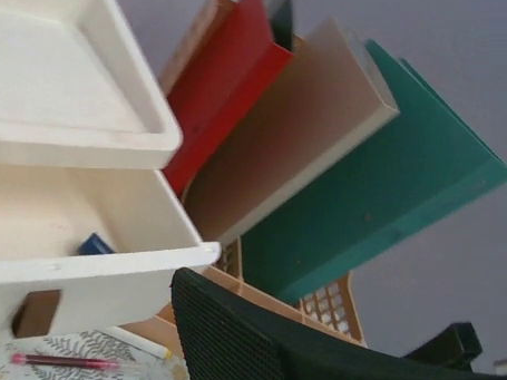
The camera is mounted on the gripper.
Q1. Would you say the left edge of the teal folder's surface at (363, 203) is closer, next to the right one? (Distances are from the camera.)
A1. No.

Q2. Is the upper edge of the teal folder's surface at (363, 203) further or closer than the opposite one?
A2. Further.

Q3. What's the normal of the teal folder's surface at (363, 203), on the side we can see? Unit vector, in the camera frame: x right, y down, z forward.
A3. [-0.68, -0.40, -0.62]

